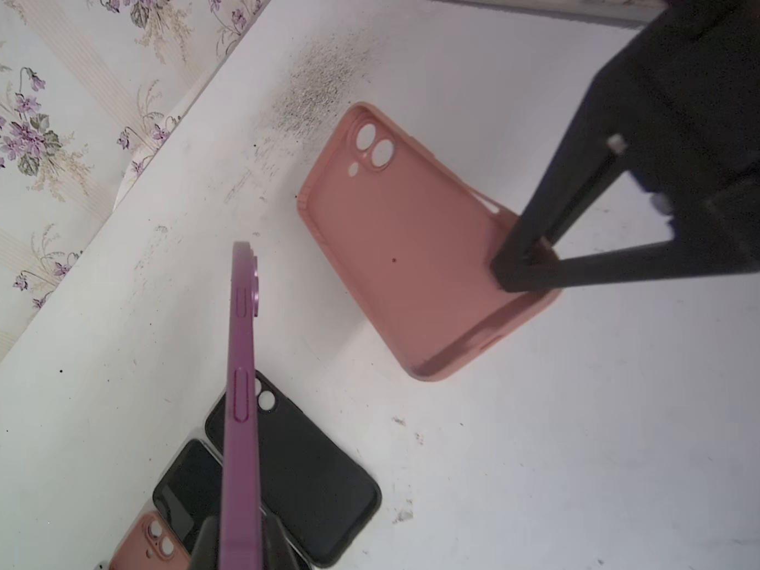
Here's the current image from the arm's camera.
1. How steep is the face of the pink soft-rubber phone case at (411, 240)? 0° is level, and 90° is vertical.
36°.
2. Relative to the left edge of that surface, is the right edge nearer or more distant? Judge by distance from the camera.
Nearer.
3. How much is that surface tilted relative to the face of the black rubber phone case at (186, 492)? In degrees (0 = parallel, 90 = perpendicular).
37°.
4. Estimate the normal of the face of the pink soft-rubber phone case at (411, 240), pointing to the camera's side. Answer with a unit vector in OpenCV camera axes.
[-0.55, -0.01, -0.83]
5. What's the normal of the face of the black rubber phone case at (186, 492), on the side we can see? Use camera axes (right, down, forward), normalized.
[-0.04, -0.35, -0.93]
